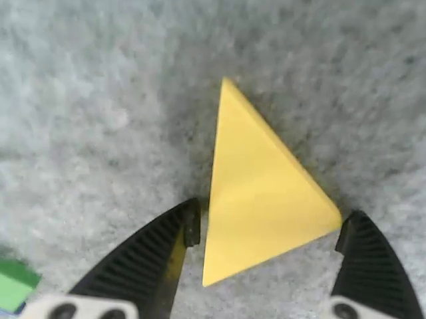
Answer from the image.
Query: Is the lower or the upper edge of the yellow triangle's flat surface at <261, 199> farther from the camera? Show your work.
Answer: Normal (right, down, forward): (-0.09, 0.53, -0.84)
Result: lower
